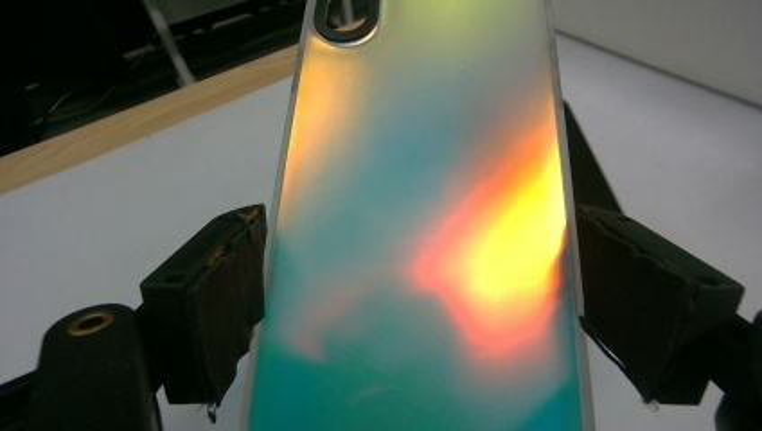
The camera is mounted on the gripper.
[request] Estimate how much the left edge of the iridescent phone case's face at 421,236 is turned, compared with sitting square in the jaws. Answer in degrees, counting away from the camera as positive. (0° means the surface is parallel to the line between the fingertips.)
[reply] 0
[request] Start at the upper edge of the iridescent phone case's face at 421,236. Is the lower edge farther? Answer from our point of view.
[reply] no
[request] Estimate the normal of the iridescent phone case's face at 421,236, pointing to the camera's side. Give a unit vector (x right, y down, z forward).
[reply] (-0.01, -0.21, -0.98)
